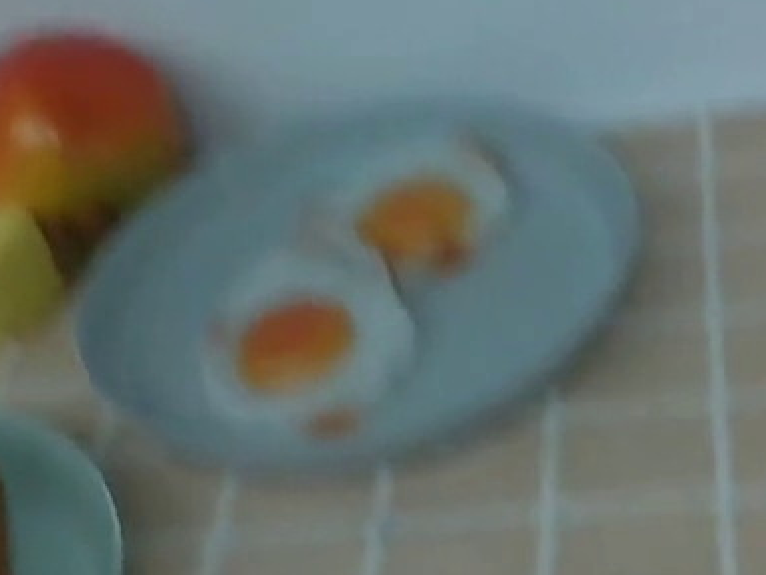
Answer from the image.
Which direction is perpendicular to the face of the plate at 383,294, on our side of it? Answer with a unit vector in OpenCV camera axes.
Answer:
[-0.21, -0.75, -0.63]
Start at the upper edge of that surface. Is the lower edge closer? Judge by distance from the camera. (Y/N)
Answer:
Y
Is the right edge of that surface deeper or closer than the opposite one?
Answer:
Closer.
